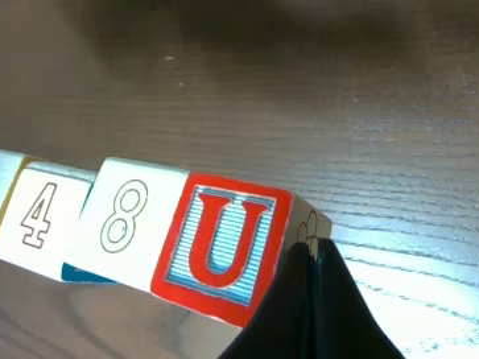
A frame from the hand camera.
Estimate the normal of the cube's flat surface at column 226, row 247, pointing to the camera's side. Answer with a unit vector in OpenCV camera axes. x=-0.45, y=-0.24, z=-0.86
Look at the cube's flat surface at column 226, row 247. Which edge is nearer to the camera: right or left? right
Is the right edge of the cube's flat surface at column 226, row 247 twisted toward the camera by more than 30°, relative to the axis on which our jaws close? no
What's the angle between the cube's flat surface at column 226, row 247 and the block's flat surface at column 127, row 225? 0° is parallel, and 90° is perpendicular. 4°
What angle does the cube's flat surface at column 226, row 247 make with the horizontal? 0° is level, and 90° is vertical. 24°
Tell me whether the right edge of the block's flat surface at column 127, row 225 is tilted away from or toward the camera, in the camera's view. toward
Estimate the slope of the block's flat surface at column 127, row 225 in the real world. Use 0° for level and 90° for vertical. 23°
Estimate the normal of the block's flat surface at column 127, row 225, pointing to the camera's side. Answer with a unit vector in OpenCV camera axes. x=-0.51, y=-0.23, z=-0.83
